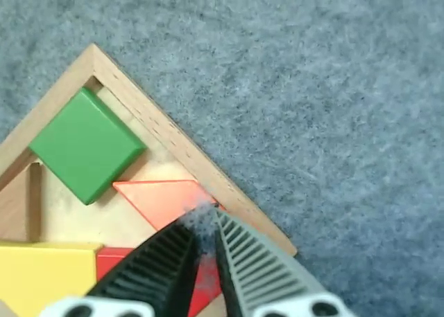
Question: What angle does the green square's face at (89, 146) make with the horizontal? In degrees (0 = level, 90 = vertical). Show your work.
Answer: Normal (right, down, forward): [-0.07, 0.06, -1.00]
Up: [-0.07, 0.06, -1.00]
Result: 0°

